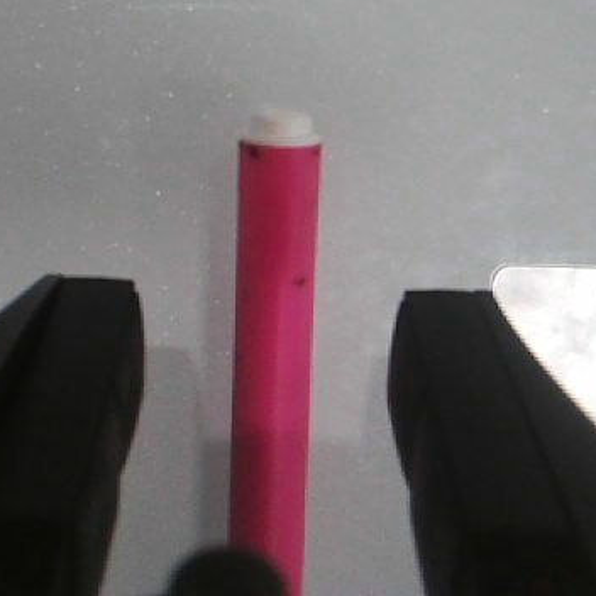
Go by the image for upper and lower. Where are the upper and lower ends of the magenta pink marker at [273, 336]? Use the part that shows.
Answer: [279, 110] and [266, 594]
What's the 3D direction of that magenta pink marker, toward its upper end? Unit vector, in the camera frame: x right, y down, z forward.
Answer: (0.03, -0.95, -0.32)
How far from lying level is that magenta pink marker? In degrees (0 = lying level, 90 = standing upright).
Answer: 2°
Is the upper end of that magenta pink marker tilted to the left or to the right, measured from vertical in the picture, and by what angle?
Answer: to the right by 1°
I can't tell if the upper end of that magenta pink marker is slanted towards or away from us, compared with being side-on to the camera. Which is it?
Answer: towards us
